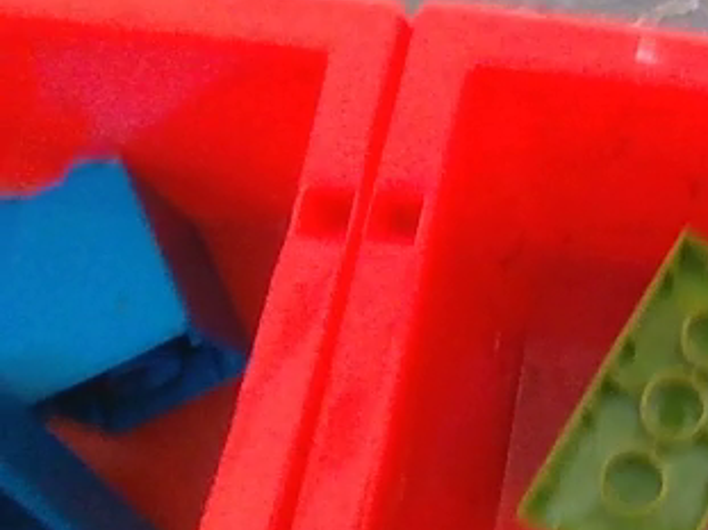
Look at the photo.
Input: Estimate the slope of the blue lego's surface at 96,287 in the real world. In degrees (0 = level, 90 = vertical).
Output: 1 deg.
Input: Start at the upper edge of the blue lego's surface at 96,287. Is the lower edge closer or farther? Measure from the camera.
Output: Closer.
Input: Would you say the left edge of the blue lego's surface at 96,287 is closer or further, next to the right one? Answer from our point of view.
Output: Further.
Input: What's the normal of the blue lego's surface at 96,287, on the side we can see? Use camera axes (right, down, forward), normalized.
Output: x=-0.28, y=-0.33, z=-0.90
